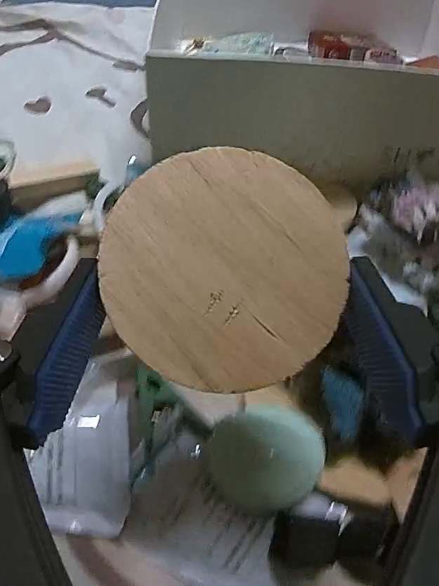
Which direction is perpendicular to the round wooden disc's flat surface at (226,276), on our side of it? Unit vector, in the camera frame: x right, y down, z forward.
[0.04, -0.10, -0.99]
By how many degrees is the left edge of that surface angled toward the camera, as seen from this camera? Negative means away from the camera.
3
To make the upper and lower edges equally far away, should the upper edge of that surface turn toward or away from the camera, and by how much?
Turn it 8° toward the camera.
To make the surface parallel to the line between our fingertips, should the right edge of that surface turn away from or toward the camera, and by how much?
Turn it 1° toward the camera.
